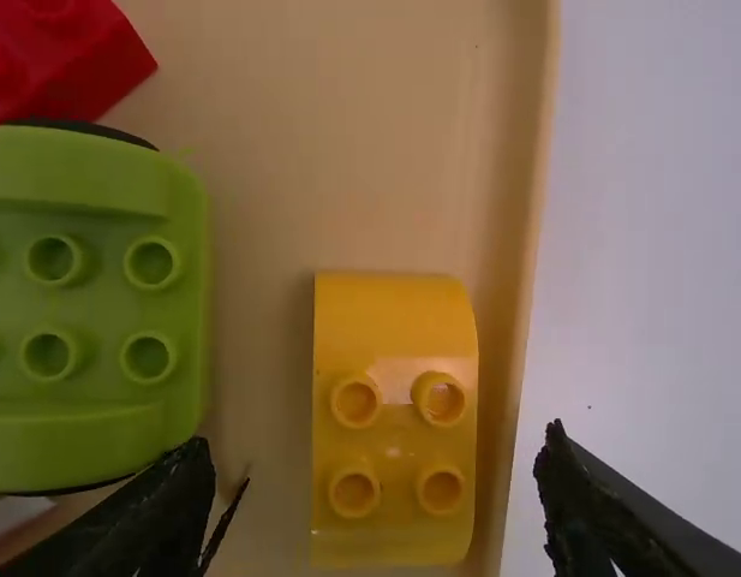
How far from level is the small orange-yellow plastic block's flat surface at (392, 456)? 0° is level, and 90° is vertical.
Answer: 1 degree
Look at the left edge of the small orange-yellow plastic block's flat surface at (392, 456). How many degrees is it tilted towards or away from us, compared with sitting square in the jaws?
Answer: Towards by 7 degrees
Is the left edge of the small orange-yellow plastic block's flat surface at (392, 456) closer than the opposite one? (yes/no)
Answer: Yes
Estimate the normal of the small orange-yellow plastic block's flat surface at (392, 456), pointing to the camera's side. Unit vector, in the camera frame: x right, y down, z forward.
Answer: [0.13, 0.00, -0.99]
